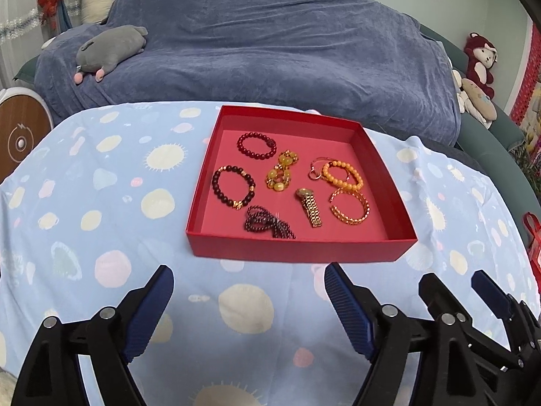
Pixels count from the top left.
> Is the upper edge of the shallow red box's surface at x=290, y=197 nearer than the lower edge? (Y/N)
N
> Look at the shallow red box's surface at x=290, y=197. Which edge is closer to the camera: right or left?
left
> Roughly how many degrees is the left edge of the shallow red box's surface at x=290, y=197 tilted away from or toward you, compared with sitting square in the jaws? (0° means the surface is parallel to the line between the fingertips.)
2° toward
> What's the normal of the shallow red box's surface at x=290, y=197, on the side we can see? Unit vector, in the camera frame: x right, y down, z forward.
(0.13, -0.63, -0.77)
